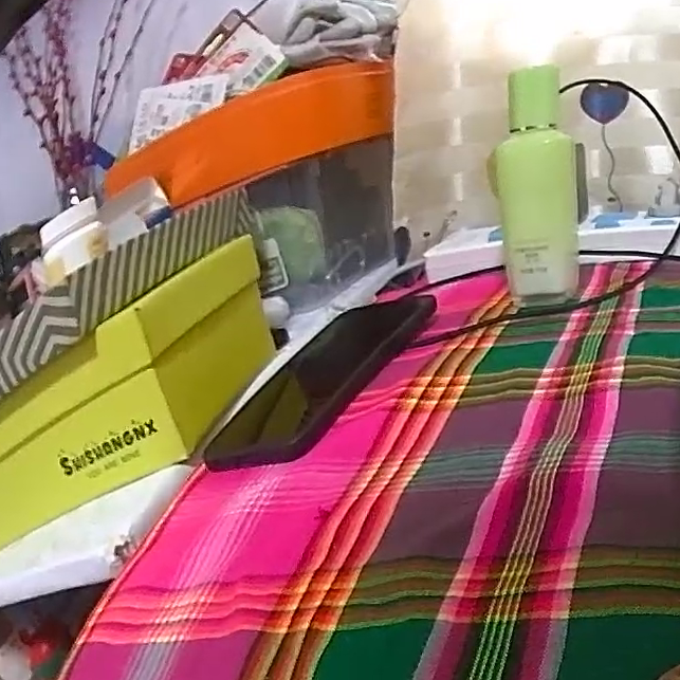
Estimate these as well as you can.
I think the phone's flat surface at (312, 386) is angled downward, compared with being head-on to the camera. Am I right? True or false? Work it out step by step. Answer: Normal (right, down, forward): (-0.34, -0.89, -0.31)
Result: false
